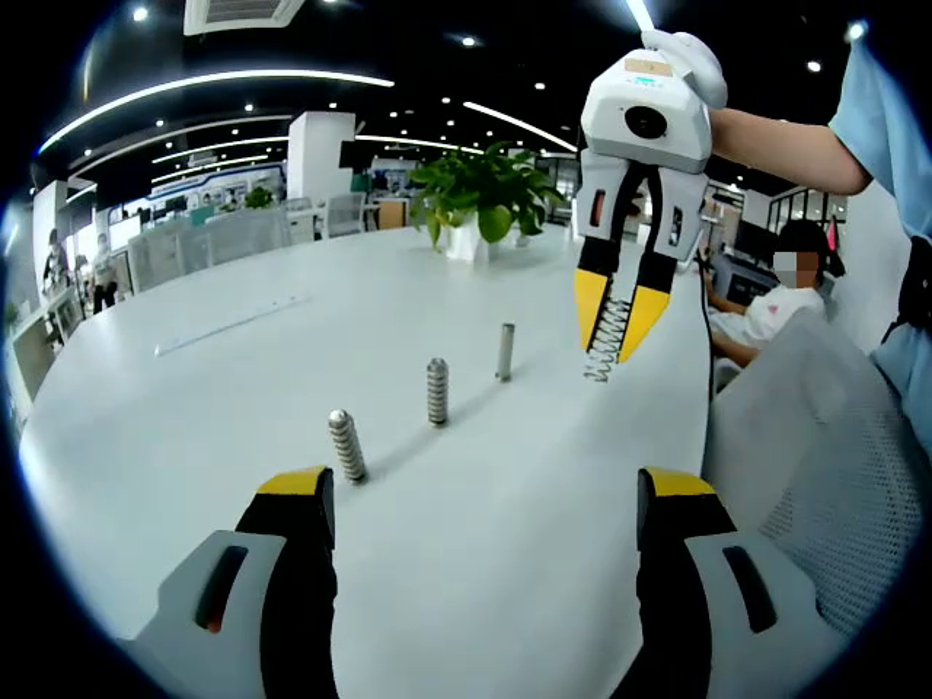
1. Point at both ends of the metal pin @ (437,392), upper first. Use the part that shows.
(437,358) and (437,425)
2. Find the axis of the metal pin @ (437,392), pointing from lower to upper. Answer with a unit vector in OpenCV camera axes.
x=0.06, y=-0.87, z=-0.49
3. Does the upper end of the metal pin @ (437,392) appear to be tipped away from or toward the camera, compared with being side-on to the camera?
Toward.
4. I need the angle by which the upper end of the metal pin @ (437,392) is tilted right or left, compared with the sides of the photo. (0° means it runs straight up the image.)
1 degree right.
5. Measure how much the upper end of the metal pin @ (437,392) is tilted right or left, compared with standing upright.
1 degree right.
